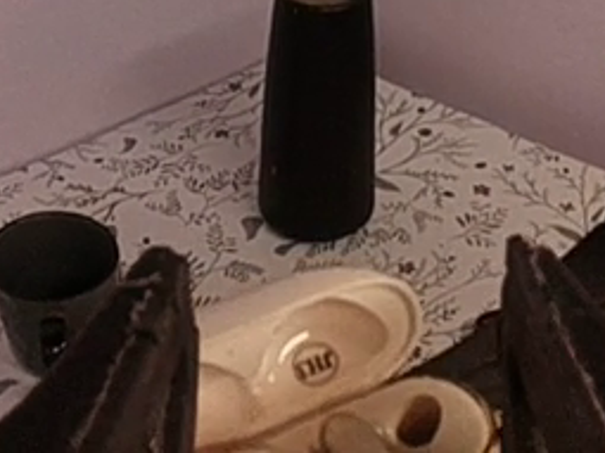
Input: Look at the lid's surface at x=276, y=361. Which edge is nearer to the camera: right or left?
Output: left
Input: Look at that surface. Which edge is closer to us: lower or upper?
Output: upper
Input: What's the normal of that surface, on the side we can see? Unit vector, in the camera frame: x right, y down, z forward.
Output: x=0.46, y=0.18, z=-0.87
